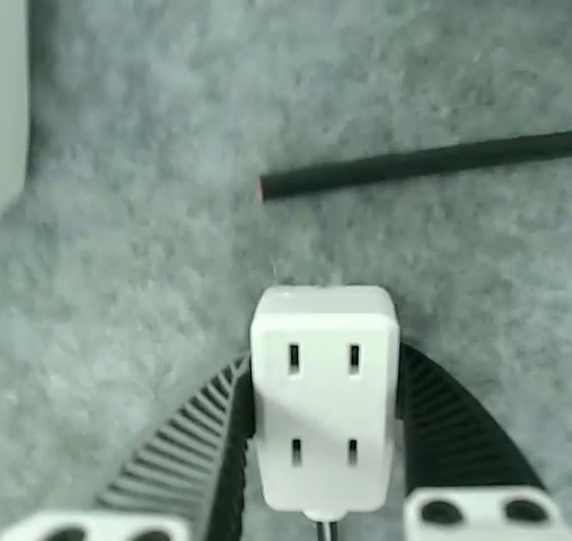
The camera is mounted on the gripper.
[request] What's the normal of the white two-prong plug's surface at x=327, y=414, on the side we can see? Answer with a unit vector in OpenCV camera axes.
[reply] [-0.09, 0.30, -0.95]
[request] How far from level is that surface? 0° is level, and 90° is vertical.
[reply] 5 degrees.
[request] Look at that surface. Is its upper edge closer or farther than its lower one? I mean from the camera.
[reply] Closer.
